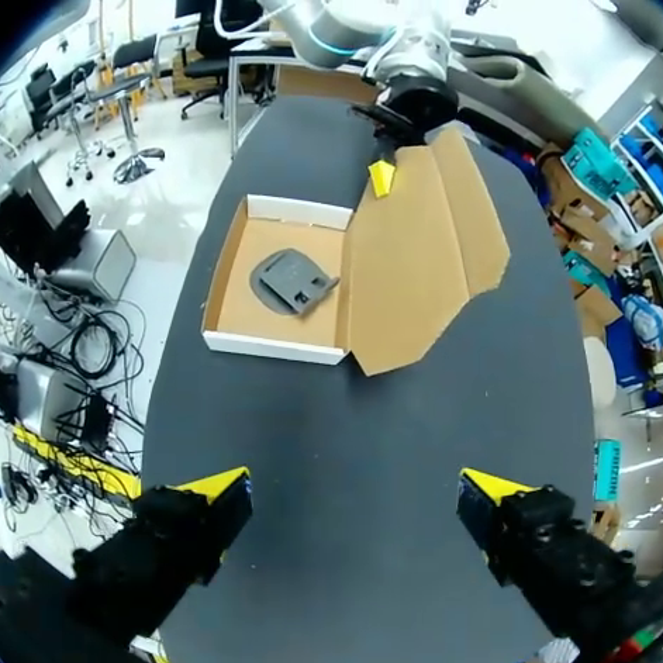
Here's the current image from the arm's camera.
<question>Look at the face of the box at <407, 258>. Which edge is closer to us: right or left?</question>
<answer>the right edge</answer>
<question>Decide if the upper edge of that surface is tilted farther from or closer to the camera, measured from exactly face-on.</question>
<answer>farther from the camera</answer>
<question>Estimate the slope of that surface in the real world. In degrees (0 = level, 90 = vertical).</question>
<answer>72 degrees</answer>
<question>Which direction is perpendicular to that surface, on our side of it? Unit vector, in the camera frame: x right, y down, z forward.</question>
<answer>x=-0.88, y=-0.22, z=-0.43</answer>
